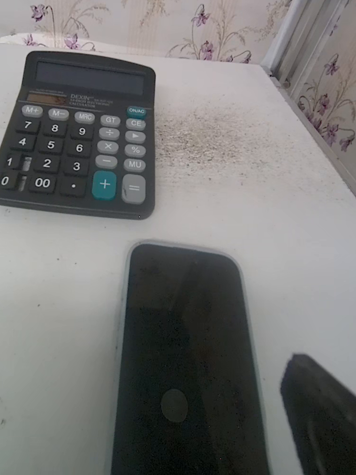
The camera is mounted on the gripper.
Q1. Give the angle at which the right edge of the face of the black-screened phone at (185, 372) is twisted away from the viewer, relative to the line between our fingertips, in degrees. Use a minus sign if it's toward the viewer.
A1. 5

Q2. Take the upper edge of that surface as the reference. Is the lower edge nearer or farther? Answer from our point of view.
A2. nearer

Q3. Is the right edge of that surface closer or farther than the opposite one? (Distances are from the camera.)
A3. farther

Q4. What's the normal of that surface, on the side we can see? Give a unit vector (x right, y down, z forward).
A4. (0.21, -0.57, -0.79)

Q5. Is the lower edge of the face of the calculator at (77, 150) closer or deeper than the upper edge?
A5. closer

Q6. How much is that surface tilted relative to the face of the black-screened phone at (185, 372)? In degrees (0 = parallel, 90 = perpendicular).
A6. 8°

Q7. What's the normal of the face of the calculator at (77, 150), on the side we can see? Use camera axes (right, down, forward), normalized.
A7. (0.22, -0.45, -0.86)

